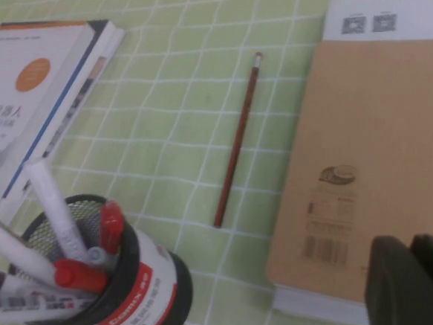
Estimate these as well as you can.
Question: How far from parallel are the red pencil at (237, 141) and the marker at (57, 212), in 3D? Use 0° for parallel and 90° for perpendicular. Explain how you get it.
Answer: Ends: upper (259, 52); lower (217, 227)
Axis, lower to upper (right, down, forward): [0.23, -0.87, 0.44]
Other ends: upper (33, 159); lower (81, 263)
Other axis, lower to upper: [-0.22, -0.88, -0.41]
Result: 57°

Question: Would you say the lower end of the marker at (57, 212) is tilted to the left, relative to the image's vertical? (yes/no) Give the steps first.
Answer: Ends: lower (81, 263); upper (33, 159)
Result: no

